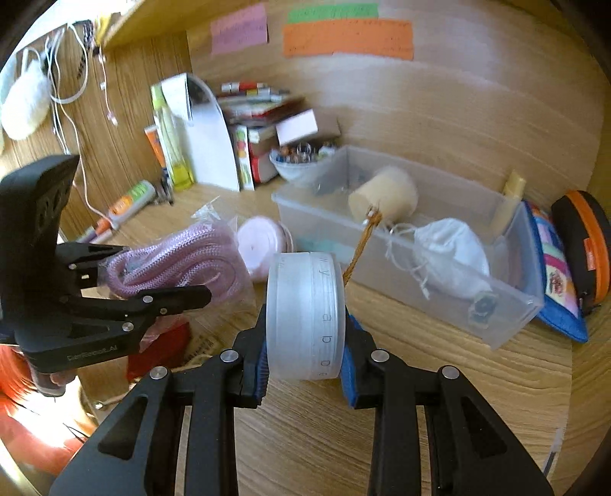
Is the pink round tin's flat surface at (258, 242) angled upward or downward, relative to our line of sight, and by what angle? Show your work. Normal (right, down, forward): x=-0.33, y=-0.24, z=-0.91
Result: up by 18°
